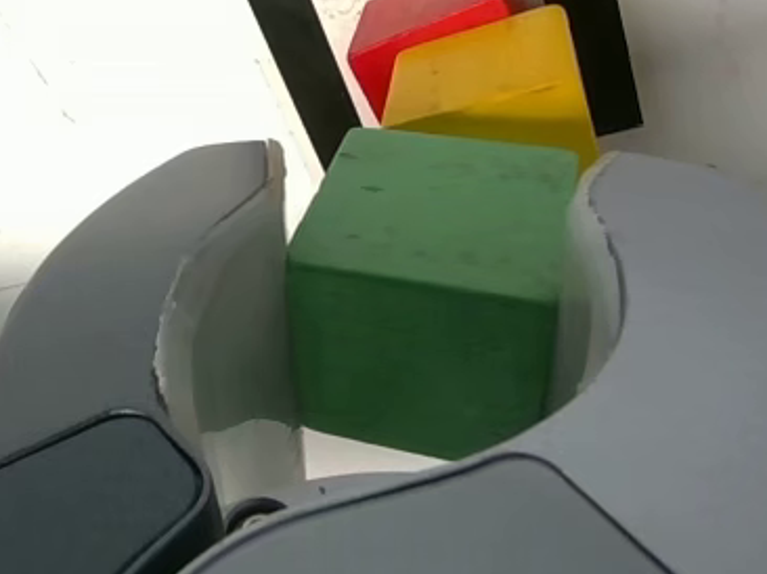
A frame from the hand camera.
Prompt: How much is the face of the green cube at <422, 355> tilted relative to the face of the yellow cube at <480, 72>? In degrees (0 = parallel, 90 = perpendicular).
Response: 79°

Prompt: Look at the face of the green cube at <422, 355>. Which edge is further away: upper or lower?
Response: The lower edge

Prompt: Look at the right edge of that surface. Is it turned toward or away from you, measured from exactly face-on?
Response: Toward me

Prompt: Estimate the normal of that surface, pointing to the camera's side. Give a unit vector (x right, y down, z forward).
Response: [-0.22, 0.56, -0.80]

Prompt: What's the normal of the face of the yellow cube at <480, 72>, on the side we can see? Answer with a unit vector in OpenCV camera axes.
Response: [-0.32, -0.70, -0.64]

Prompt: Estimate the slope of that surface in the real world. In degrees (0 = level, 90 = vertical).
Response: 85°

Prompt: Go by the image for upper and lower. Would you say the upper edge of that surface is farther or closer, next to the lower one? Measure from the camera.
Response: Farther

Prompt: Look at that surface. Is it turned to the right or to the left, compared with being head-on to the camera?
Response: To the left

